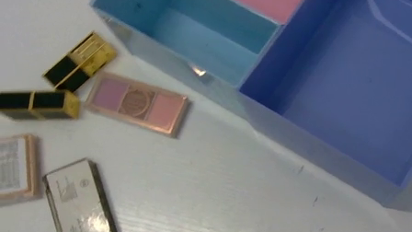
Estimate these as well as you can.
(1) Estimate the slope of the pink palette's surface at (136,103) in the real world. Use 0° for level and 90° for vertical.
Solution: 0 degrees
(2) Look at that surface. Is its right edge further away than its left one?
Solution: Nope
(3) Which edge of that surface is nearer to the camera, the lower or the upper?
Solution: The lower edge
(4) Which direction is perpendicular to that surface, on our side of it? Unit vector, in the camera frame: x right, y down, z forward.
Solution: (-0.28, -0.42, -0.86)
